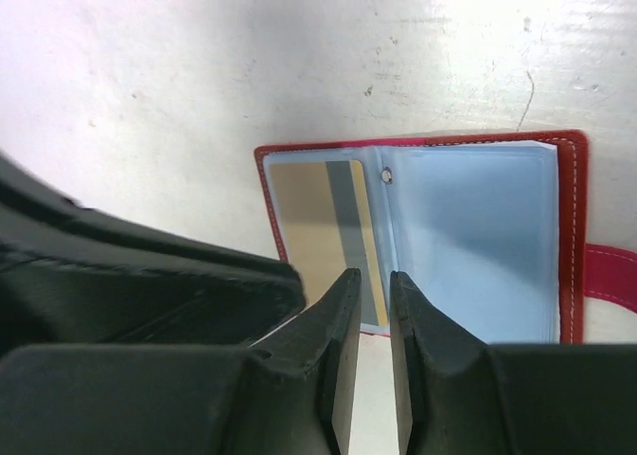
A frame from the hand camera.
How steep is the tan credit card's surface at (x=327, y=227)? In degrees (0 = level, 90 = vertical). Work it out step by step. Normal (right, down, forward): [-0.61, 0.37, -0.70]
Up: [-0.63, 0.37, -0.68]
Result: 2°
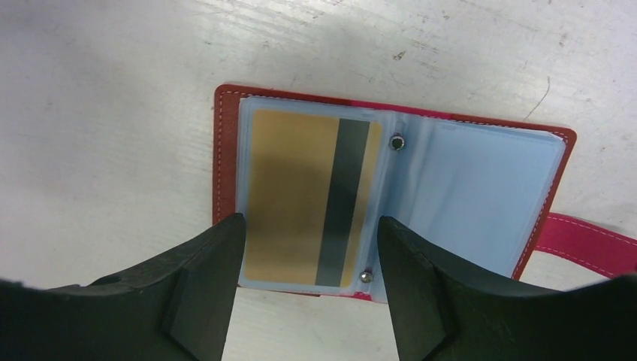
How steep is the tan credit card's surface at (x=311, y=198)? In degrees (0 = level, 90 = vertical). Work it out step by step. Normal (right, down, forward): [0.03, 0.36, -0.93]
Up: [-0.01, 0.37, -0.93]
Result: 2°
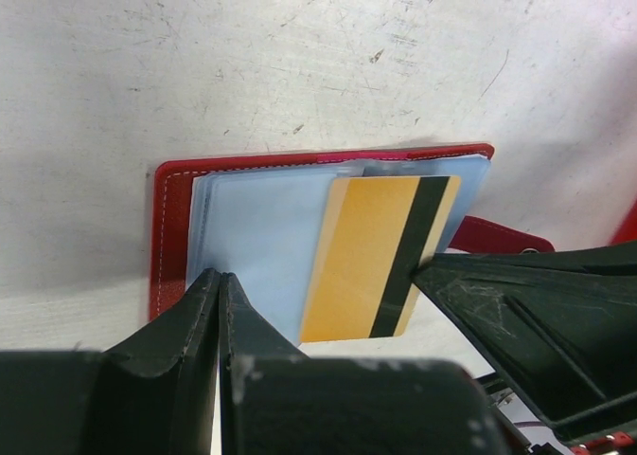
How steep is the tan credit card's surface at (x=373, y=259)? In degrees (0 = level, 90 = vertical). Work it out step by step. Normal (right, down, forward): [0.33, 0.52, -0.79]
Up: [0.53, 0.59, -0.61]
Result: 16°
